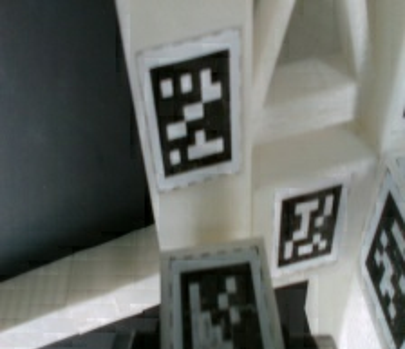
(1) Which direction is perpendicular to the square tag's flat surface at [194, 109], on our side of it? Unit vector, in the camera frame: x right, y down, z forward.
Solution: x=0.07, y=0.63, z=-0.77
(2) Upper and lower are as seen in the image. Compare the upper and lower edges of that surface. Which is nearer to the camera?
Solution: Upper.
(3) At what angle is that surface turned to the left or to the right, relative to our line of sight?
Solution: Right by 3 degrees.
